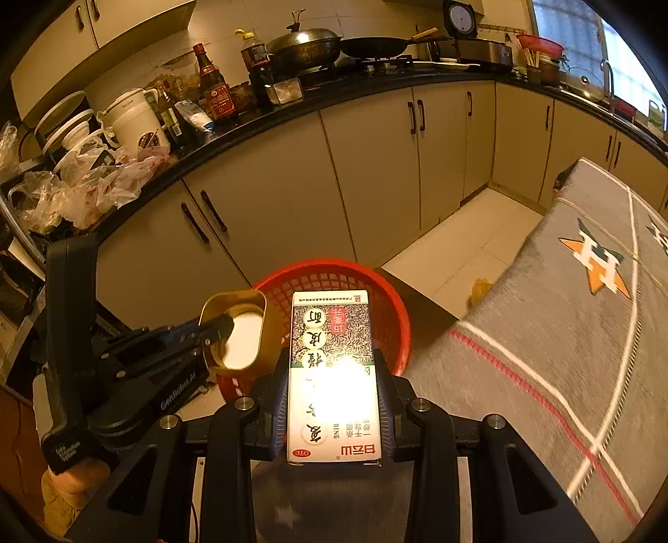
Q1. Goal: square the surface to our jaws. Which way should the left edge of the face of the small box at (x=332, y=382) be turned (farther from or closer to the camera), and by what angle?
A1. turn it closer to the camera by 2 degrees

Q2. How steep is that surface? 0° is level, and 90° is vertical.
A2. 11 degrees

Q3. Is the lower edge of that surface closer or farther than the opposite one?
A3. closer

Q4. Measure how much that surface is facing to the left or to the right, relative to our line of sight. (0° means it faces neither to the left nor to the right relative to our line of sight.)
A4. to the left by 2 degrees

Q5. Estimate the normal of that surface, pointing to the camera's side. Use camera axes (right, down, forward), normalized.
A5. [-0.02, -0.62, -0.78]

